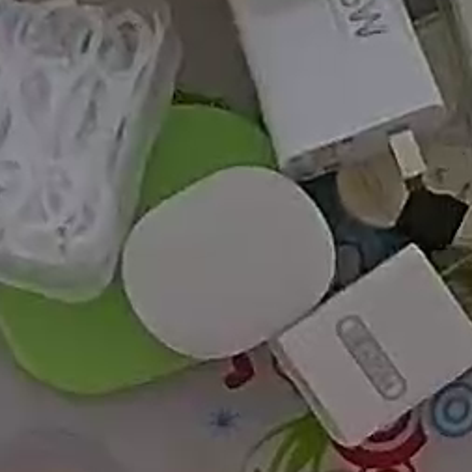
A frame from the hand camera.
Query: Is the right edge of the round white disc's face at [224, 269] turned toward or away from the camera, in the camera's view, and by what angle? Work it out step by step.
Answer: Normal (right, down, forward): (0.10, -0.13, -0.99)
Result: 5 degrees away.
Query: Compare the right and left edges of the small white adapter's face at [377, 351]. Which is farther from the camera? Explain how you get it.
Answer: Normal (right, down, forward): (0.13, -0.12, -0.98)
Result: Right.
